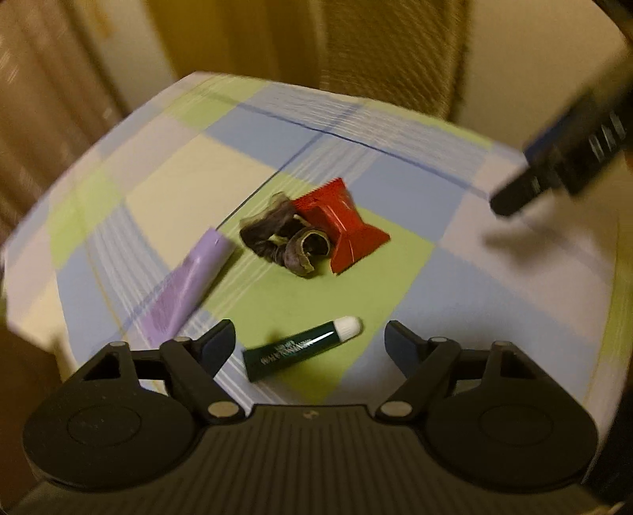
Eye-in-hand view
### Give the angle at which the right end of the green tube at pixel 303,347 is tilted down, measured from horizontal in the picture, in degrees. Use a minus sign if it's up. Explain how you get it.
Ends: right 361,320; left 244,371
Result: -24

